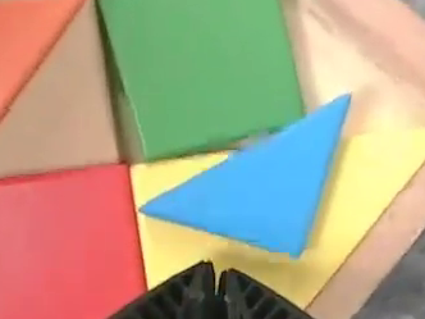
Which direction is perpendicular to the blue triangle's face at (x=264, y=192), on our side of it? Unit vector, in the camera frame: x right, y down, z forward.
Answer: (-0.05, 0.01, -1.00)
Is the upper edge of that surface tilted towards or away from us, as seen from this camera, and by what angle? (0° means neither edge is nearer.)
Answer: 4° towards
